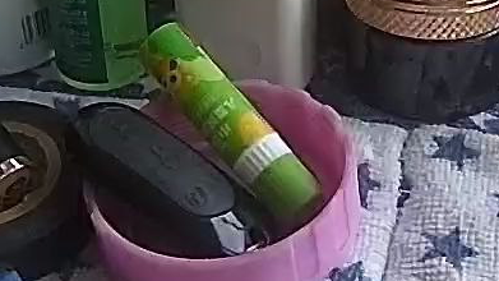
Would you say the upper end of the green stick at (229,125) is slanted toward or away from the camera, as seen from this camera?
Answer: Away
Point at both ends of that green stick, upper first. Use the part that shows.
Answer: (151,31) and (309,218)
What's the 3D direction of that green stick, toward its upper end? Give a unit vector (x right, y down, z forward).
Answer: x=-0.63, y=-0.74, z=0.25
